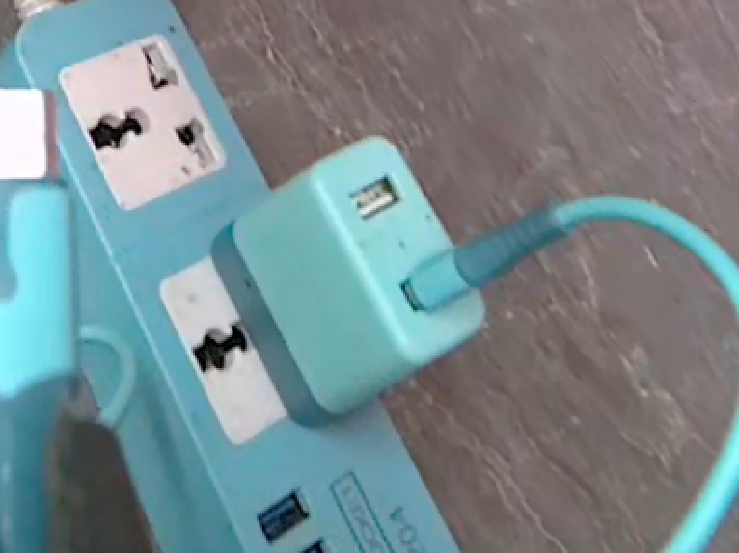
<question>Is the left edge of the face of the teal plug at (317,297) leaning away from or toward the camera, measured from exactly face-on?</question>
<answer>Away</answer>
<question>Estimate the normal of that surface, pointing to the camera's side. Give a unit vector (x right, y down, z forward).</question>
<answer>(-0.65, 0.35, -0.68)</answer>
